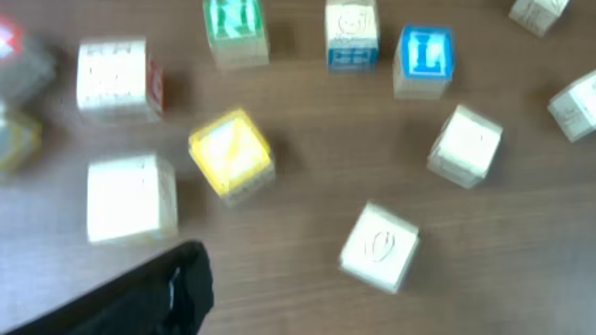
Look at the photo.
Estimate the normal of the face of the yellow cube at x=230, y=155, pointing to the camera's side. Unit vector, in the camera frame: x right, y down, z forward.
[-0.03, -0.20, -0.98]
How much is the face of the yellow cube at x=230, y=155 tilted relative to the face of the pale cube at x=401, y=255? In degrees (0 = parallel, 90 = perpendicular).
6°
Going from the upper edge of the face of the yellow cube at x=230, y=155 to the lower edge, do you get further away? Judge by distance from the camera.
no
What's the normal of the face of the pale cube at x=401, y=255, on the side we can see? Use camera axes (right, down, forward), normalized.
[-0.13, -0.24, -0.96]
